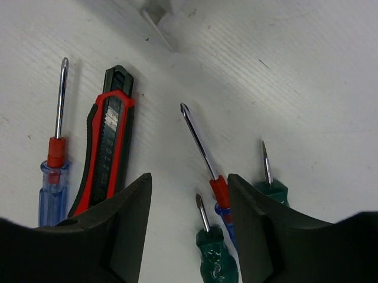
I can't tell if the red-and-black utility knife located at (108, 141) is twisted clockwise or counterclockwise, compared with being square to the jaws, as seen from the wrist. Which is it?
CW
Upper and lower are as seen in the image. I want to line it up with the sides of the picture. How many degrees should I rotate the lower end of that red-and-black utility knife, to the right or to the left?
turn it right by 9 degrees
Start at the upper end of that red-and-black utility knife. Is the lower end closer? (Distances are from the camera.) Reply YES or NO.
NO
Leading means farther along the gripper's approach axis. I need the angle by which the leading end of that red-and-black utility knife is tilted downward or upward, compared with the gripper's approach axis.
up by 60 degrees
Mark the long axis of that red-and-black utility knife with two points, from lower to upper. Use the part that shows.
(95, 218) and (120, 65)
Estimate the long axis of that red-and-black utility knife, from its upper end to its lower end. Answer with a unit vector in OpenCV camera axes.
(-0.26, 0.92, 0.29)
